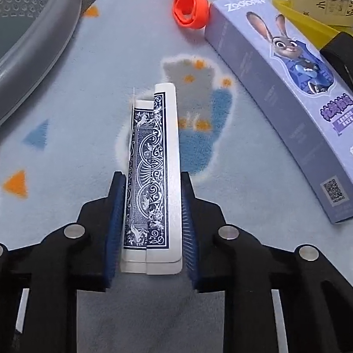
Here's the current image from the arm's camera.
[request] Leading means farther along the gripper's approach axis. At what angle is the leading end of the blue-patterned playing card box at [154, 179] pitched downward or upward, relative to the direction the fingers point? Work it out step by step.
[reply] Ends: upper [154, 82]; lower [154, 275]
Axis, lower to upper (right, down, forward): [-0.03, -0.95, 0.31]
Fingers: [-0.10, -0.46, 0.88]
Result: 44 degrees upward
